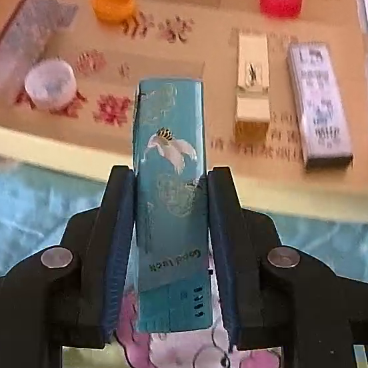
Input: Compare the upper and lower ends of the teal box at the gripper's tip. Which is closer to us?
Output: Lower.
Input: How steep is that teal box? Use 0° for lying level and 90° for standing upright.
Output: 17°.
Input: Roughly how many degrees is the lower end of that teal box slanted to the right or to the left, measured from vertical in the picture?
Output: Right by 1°.
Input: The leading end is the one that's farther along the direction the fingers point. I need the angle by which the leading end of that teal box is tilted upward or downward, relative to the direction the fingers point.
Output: Up by 49°.
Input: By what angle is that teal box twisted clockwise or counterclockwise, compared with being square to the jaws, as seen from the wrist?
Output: CCW by 2°.
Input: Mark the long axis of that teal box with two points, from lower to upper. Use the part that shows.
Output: (174,333) and (168,77)
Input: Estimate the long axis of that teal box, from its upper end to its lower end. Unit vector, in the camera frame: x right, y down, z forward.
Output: x=0.03, y=0.98, z=-0.19
